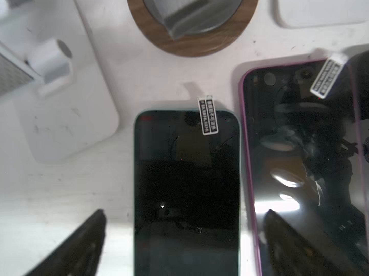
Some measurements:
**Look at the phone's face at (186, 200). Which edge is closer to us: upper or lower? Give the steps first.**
Normal (right, down, forward): [-0.05, 0.11, -0.99]
Result: the upper edge

